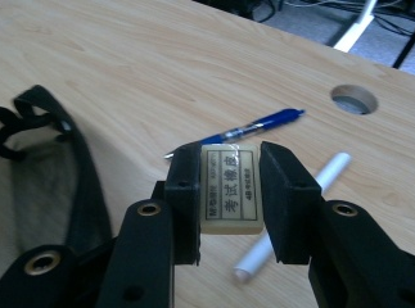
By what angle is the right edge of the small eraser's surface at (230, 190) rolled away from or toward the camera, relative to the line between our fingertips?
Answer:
0 deg.
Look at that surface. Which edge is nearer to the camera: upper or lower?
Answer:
The lower edge.
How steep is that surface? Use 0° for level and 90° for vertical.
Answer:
6 deg.
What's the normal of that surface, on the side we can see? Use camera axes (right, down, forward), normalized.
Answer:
(0.02, -0.53, -0.84)
